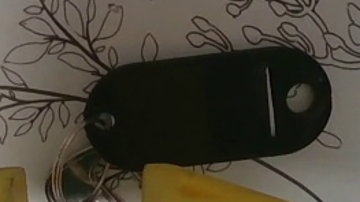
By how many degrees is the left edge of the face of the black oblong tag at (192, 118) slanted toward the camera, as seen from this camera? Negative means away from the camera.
12
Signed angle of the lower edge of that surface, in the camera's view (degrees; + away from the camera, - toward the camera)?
21
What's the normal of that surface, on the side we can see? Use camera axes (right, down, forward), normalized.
(0.17, 0.33, -0.93)
